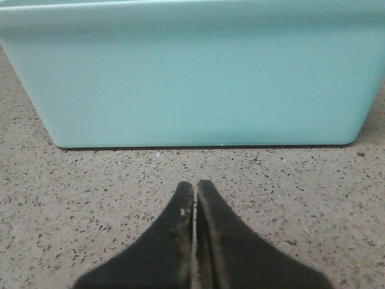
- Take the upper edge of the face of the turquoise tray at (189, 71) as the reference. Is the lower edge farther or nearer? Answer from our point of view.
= farther
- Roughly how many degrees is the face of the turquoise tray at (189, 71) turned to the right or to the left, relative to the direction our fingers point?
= to the left by 3°
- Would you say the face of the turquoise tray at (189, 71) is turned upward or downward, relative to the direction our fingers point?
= downward
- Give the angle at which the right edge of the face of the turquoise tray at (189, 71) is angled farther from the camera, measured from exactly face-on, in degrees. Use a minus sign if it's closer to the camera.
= -4
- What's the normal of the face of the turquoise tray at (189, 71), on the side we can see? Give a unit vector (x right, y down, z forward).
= (-0.05, 0.69, -0.72)
